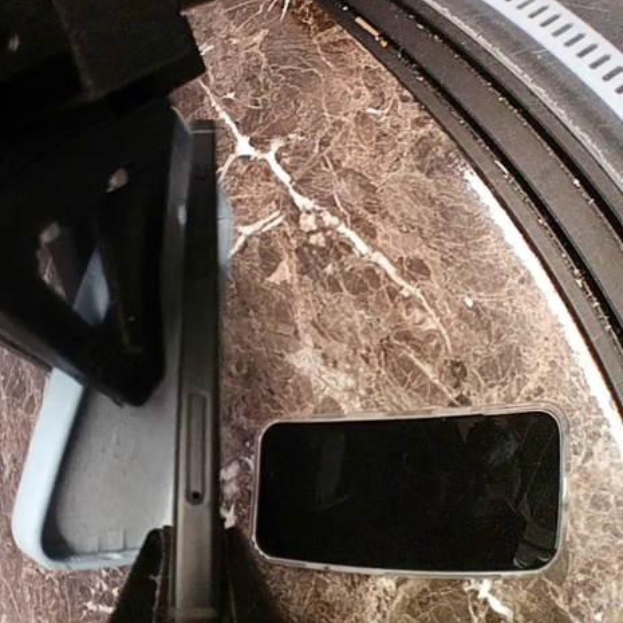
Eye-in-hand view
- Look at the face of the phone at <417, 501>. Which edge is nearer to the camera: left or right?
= The right edge
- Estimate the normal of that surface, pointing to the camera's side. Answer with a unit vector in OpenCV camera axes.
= x=-0.37, y=-0.26, z=-0.89
